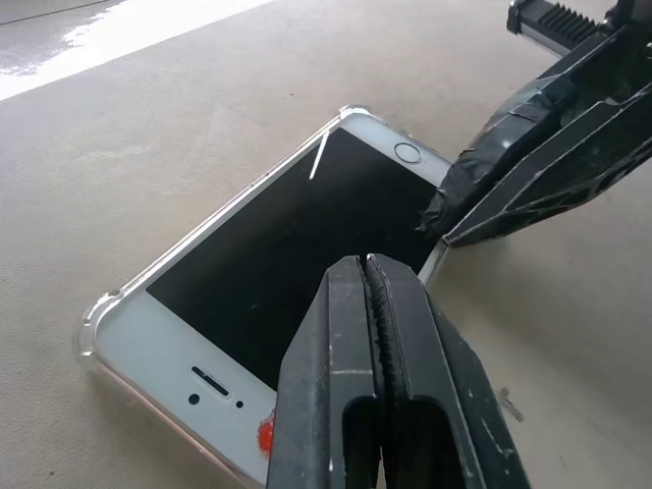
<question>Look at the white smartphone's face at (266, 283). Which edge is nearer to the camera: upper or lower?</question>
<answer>Lower.</answer>
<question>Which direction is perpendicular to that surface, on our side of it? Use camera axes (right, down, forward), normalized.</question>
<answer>[0.20, -0.57, -0.80]</answer>
